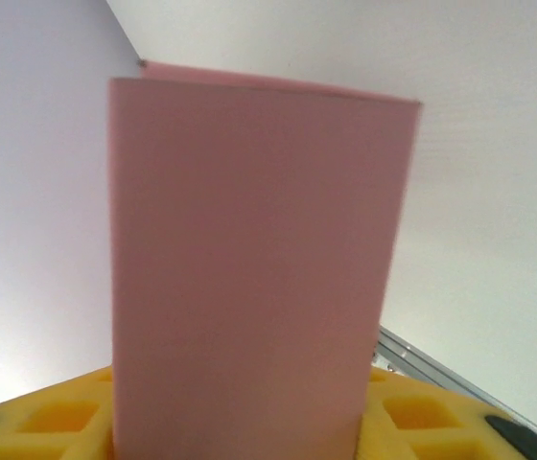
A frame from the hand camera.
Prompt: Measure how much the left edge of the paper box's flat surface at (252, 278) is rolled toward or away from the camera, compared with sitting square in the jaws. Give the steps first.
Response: Normal (right, down, forward): [0.18, 0.21, -0.96]
Line between the fingertips: [1.00, -0.01, 0.08]
Result: toward the camera by 6 degrees

